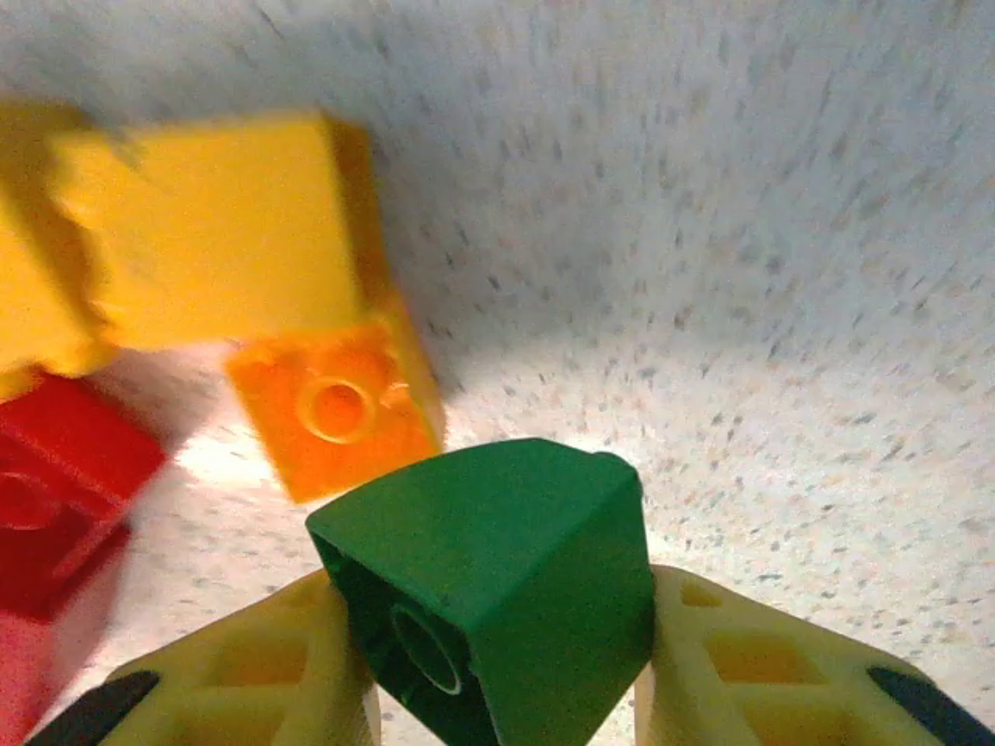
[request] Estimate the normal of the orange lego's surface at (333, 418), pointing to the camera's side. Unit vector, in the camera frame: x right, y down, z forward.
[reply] (0.06, 0.32, -0.95)
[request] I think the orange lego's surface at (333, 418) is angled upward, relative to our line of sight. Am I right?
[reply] No
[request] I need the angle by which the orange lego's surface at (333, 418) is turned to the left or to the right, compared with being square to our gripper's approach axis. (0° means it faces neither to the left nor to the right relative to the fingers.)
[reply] 4 degrees right
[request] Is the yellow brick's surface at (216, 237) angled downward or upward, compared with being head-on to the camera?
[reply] Down
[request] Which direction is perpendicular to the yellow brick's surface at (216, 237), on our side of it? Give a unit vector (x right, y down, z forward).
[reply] (0.01, 0.36, -0.93)
